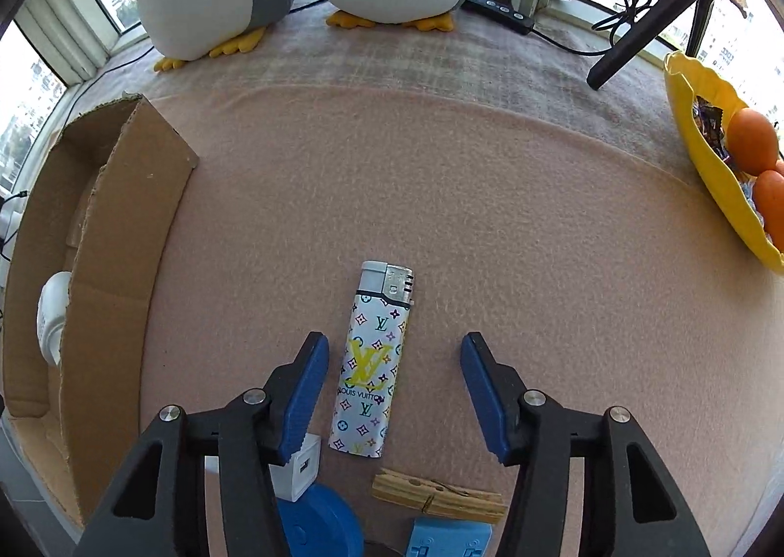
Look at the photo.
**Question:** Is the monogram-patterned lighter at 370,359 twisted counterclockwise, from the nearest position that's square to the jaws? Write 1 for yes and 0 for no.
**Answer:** 0

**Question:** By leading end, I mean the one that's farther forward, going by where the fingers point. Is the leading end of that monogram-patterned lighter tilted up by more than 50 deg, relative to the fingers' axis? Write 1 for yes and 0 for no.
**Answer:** 1

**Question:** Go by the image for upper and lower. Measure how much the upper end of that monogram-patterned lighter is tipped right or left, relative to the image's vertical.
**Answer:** Right by 9 deg.

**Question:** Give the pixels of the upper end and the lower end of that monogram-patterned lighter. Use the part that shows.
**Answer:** 385,262 and 355,454

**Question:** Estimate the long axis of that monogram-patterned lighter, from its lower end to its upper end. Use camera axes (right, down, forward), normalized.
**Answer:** (0.15, -0.97, 0.22)

